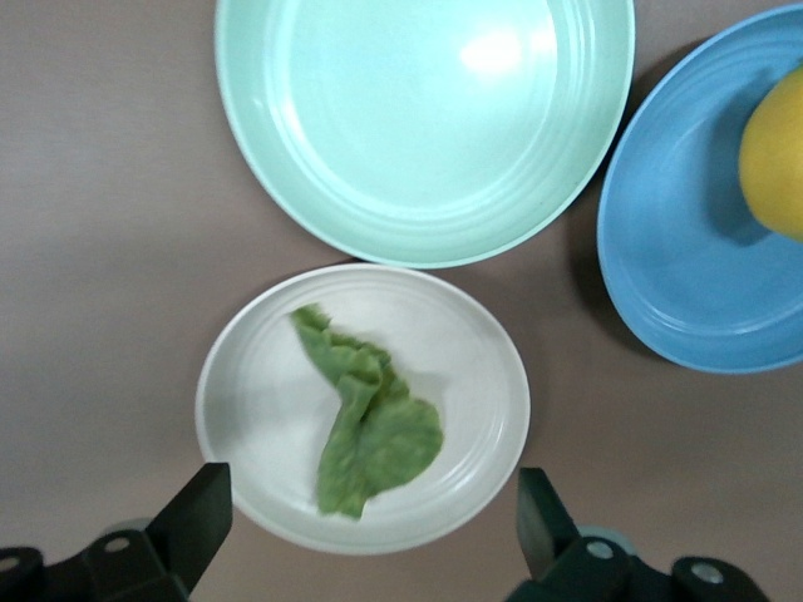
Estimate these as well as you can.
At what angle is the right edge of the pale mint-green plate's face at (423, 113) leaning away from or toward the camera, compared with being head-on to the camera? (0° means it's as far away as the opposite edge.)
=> away by 6°
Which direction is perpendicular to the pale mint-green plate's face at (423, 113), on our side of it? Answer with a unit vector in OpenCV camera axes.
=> (0.05, 0.27, -0.96)
